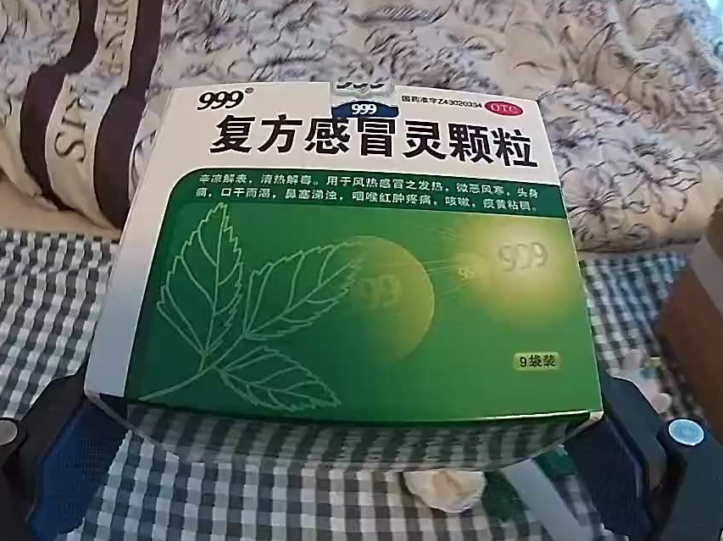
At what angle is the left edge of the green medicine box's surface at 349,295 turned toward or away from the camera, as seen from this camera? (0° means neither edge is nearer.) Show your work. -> Normal (right, down, forward): (0.05, -0.45, -0.89)
Result: Toward the camera by 2°
